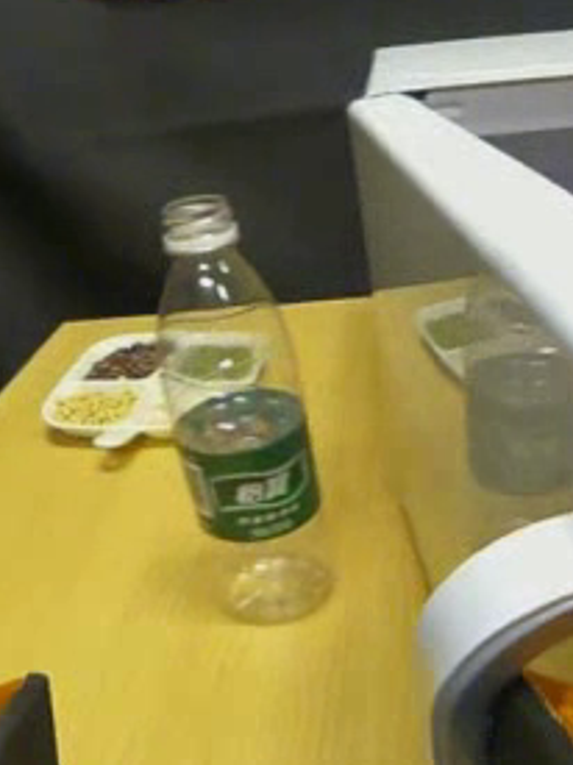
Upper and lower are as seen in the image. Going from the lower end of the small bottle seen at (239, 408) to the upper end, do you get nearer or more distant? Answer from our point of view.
Nearer
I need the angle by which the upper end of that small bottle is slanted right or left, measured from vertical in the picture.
Left by 12°
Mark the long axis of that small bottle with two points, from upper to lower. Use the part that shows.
(195, 196) and (287, 620)
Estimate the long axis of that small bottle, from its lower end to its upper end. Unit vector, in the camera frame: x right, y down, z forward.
x=-0.16, y=-0.94, z=-0.32
